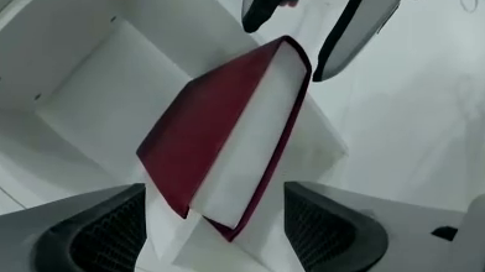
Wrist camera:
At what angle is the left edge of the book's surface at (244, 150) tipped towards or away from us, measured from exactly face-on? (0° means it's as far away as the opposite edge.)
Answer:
towards us by 36 deg
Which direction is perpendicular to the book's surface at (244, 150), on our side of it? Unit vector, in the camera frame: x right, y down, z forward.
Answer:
[0.58, 0.05, -0.81]
